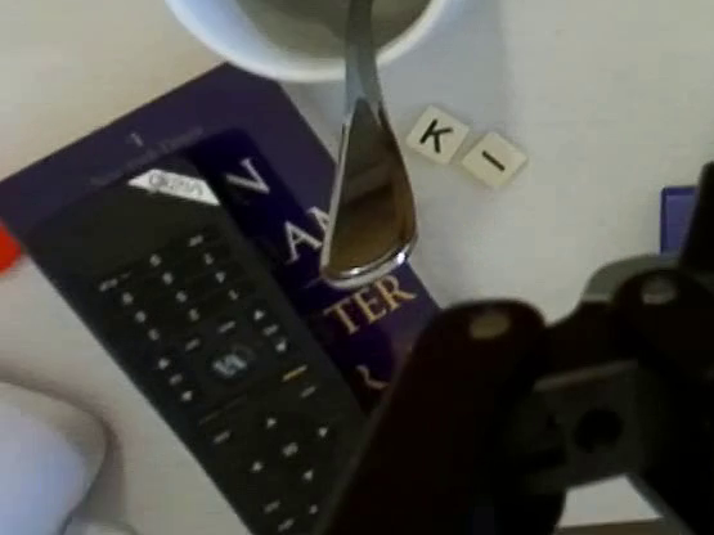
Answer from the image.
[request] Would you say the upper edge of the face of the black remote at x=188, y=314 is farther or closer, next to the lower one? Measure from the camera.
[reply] Closer.
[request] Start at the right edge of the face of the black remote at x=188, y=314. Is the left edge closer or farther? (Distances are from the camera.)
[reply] Farther.
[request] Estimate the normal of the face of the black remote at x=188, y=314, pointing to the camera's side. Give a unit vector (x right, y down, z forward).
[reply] x=-0.18, y=0.31, z=-0.93
